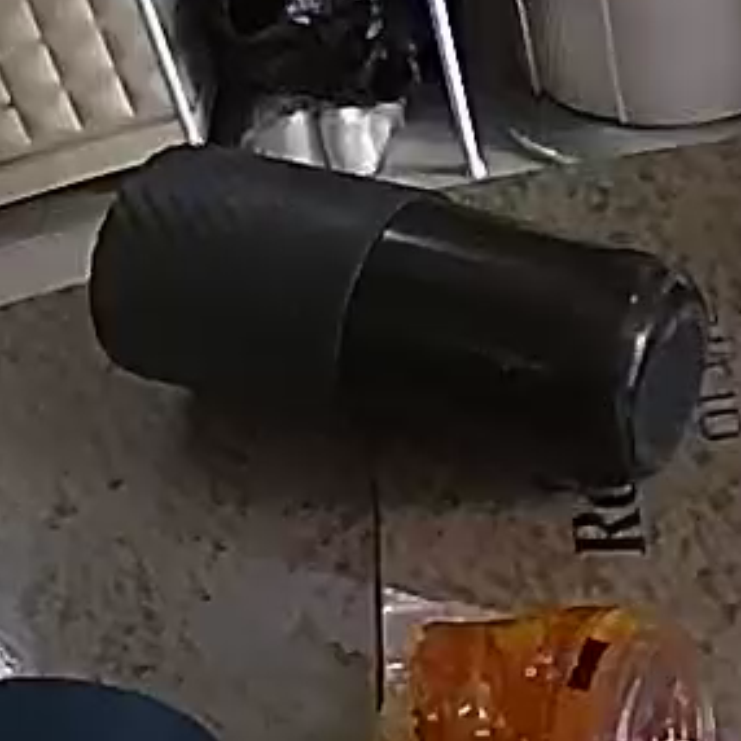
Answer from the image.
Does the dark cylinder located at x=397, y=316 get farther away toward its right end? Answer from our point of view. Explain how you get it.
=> Ends: right x=695, y=406; left x=97, y=237
Axis, left to right (right, down, forward): (0.86, 0.27, -0.43)
Result: Nope.
